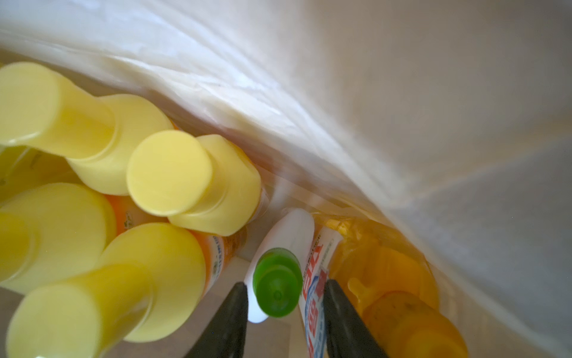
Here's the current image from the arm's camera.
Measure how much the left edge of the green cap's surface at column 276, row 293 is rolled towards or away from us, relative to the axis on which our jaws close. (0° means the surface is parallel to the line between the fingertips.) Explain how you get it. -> Normal (right, down, forward): (0.04, -0.06, -1.00)
Line between the fingertips: (1.00, 0.01, 0.00)
Result: 3° towards us
